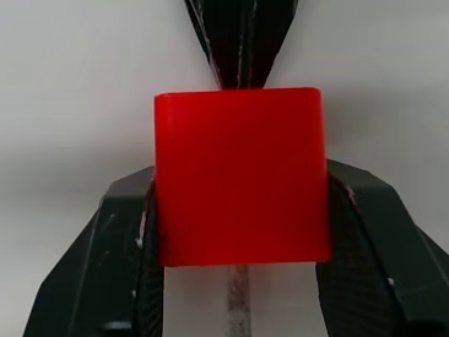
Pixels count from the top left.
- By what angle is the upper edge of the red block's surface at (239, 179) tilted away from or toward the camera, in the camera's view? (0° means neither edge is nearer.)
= 0 degrees
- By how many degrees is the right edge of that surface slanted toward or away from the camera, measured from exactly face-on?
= 4 degrees away from the camera
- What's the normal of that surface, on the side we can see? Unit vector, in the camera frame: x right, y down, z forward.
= [0.04, -0.03, -1.00]
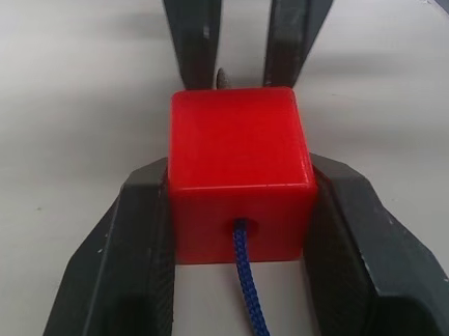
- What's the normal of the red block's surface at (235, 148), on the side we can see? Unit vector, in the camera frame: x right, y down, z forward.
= [-0.01, -0.58, -0.82]
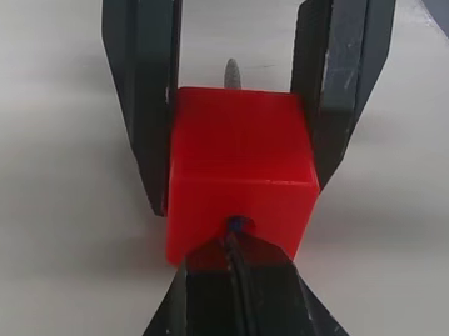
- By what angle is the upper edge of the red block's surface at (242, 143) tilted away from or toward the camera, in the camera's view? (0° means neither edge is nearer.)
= 48 degrees away from the camera
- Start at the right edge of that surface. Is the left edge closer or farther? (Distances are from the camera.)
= Closer
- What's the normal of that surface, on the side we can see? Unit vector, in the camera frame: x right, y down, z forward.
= [0.11, -0.70, -0.70]
